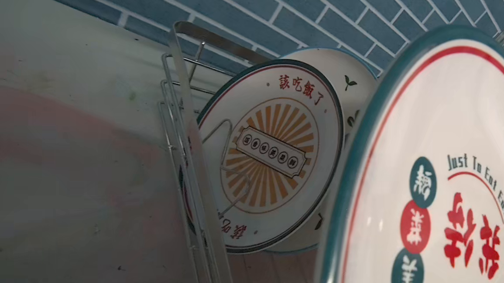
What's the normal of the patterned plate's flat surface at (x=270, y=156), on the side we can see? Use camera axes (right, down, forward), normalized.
(-0.64, -0.38, -0.67)
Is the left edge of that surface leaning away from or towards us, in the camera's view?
Away.
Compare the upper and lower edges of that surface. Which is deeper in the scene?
Upper.
